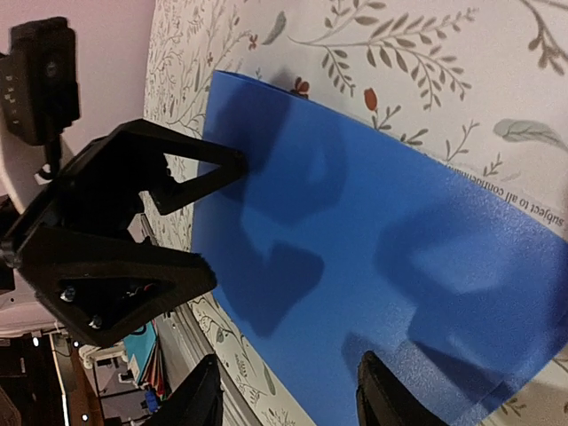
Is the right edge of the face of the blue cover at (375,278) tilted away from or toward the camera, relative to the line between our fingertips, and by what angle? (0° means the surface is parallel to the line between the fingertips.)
Toward by 52 deg.
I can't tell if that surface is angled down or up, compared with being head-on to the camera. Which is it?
Down.
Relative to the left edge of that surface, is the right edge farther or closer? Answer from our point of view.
Closer.
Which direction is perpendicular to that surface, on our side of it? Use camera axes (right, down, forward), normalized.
[-0.80, 0.10, -0.60]
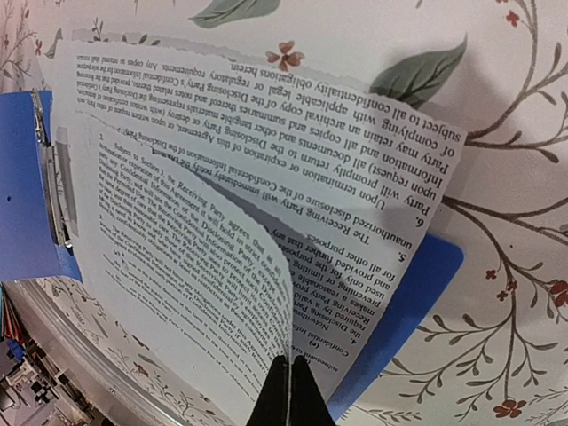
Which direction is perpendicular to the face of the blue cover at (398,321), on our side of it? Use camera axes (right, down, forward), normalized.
[-0.37, 0.39, -0.84]
